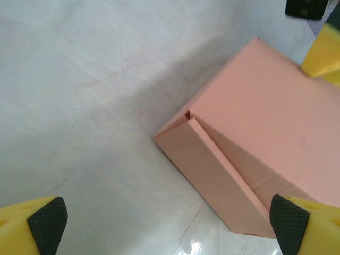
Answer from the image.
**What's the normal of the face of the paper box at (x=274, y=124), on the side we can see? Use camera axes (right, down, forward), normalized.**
x=0.31, y=-0.52, z=-0.80

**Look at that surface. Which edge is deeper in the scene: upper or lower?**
Upper.

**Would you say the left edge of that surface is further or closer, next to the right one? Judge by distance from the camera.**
Closer.

